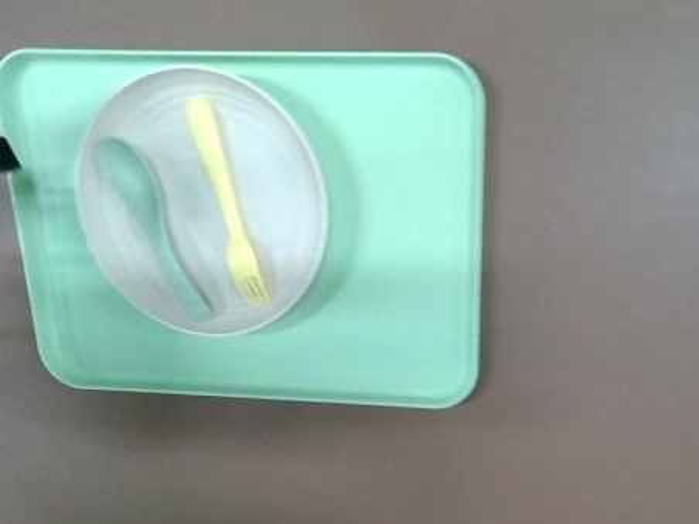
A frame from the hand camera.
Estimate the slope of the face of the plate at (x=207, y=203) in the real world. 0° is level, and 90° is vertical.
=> 2 deg
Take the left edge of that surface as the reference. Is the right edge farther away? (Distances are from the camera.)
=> No
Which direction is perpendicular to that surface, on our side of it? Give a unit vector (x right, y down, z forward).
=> (-0.28, 0.08, -0.96)
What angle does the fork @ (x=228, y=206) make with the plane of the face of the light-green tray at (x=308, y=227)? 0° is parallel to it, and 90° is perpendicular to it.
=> 1 deg
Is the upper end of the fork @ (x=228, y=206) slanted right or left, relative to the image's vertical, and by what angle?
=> 16 deg left
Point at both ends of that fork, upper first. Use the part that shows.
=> (x=196, y=96) and (x=257, y=306)
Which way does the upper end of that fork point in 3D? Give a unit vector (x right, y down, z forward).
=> (-0.23, -0.97, 0.01)
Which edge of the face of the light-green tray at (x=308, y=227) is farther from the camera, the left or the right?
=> The left edge
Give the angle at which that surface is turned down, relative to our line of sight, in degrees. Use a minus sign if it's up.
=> 2
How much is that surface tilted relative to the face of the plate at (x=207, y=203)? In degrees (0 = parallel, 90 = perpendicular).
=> 2 deg
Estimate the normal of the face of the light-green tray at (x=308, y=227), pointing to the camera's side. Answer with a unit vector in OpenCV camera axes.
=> (-0.32, 0.08, -0.95)
